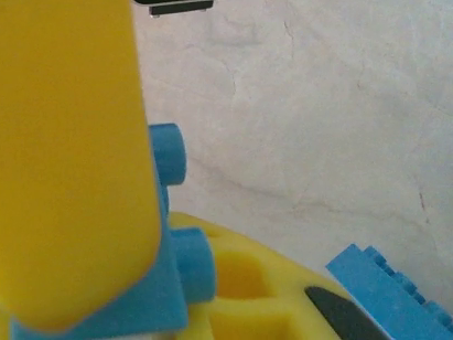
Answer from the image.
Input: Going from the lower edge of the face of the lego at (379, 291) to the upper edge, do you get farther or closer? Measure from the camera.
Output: farther
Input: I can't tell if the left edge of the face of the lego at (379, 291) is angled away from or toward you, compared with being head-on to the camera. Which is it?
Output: away from me
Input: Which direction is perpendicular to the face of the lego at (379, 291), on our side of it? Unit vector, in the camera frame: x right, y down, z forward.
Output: [-0.44, -0.48, -0.76]
